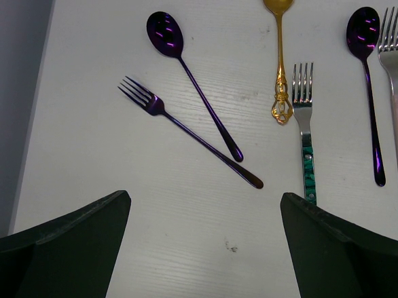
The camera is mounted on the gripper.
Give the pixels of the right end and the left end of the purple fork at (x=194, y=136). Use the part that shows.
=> (x=262, y=187) and (x=121, y=81)
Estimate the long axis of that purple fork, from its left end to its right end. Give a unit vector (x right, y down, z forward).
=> (0.79, 0.59, -0.15)
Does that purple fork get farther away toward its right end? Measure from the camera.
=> no
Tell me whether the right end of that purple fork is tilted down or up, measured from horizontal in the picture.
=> down
